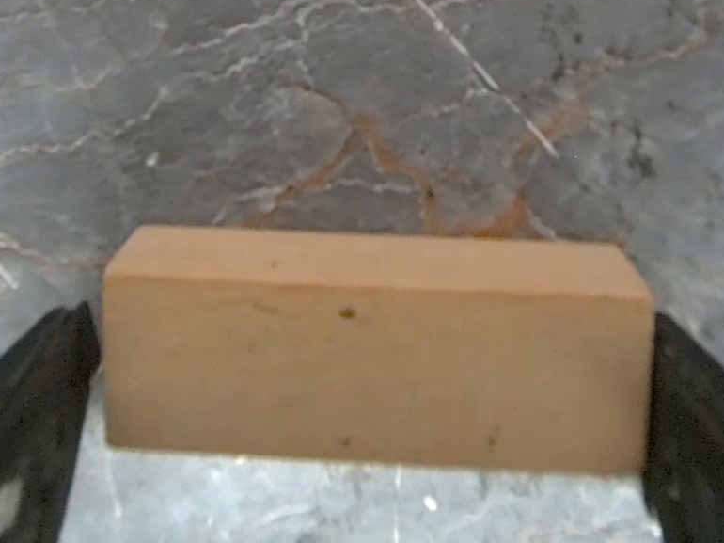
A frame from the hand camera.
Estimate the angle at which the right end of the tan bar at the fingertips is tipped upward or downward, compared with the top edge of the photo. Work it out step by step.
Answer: Ends: right 663,367; left 92,341
Result: down by 3°
